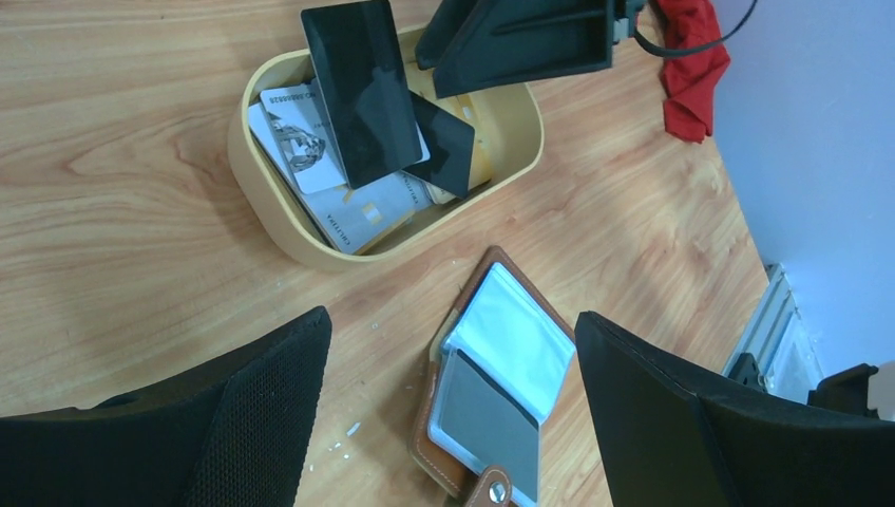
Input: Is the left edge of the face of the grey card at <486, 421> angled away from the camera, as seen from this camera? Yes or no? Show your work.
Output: Normal (right, down, forward): x=0.74, y=-0.47, z=-0.49
Result: No
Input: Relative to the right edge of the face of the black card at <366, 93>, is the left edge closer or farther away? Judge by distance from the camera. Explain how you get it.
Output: Normal (right, down, forward): x=0.70, y=0.20, z=-0.68
Result: Closer
